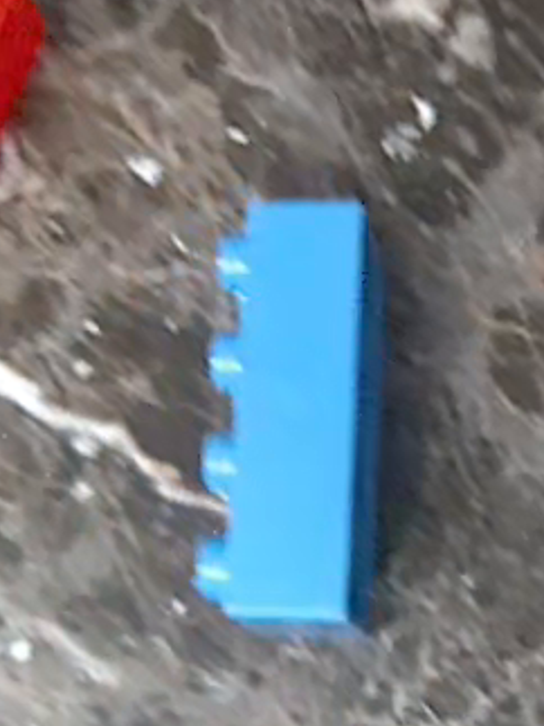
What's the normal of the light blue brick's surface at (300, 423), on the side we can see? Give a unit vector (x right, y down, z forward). [-0.18, -0.24, -0.95]
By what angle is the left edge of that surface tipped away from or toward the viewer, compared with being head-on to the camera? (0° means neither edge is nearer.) 9° away
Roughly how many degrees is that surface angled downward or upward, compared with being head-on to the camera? 12° up
